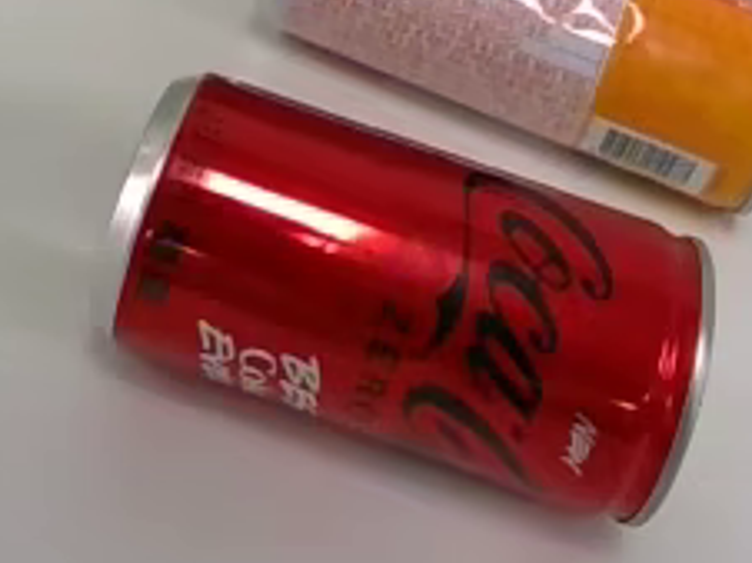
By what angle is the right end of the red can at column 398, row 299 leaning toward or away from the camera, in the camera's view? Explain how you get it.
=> Ends: right column 697, row 411; left column 120, row 195
Axis, left to right (right, down, forward): (0.94, 0.33, 0.03)
Result: 3 degrees away.
